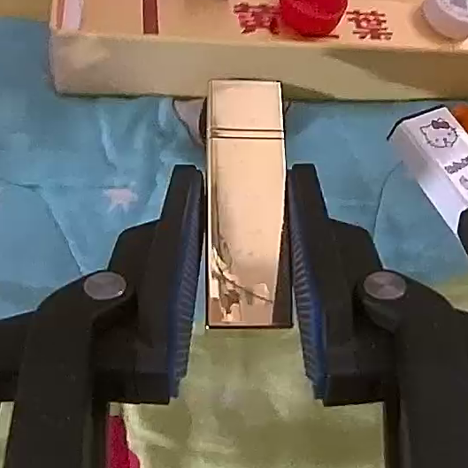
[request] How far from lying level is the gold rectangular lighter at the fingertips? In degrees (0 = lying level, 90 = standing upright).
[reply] 15 degrees
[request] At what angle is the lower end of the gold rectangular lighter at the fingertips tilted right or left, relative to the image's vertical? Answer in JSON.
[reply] {"direction": "left", "degrees": 2}
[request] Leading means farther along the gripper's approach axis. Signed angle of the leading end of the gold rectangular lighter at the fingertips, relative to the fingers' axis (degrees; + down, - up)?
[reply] -45
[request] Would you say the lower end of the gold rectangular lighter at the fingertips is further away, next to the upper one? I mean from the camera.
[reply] no
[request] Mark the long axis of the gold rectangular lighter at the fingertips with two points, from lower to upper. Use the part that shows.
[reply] column 240, row 328 and column 251, row 80
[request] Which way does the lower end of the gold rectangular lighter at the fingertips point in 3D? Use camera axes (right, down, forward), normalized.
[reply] [-0.05, 0.99, -0.16]
